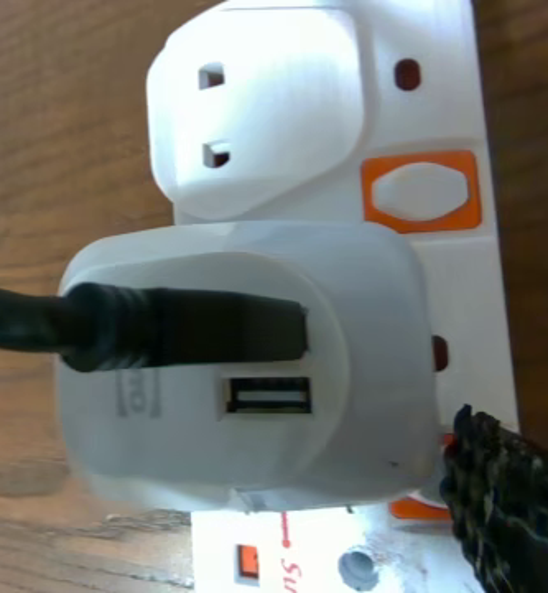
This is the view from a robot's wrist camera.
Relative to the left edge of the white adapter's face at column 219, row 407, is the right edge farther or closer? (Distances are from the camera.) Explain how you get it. Normal (right, down, forward): x=-0.25, y=-0.05, z=-0.97
Result: Closer.
